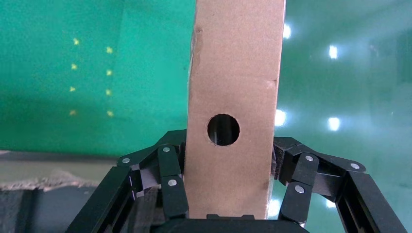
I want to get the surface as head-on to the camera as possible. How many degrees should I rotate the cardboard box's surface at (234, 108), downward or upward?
Turn it 2° upward
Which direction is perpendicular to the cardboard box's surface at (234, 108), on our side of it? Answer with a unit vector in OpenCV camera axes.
x=-0.05, y=0.08, z=-1.00
